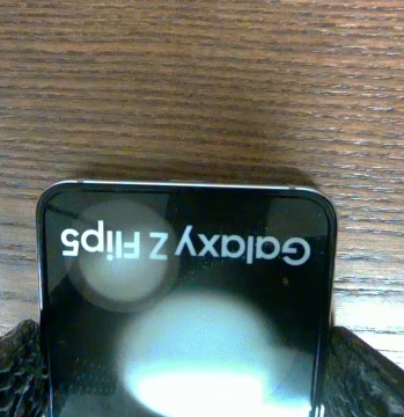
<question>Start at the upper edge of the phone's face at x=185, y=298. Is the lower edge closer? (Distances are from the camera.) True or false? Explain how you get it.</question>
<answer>Normal (right, down, forward): [0.01, 0.09, -1.00]
Result: false</answer>
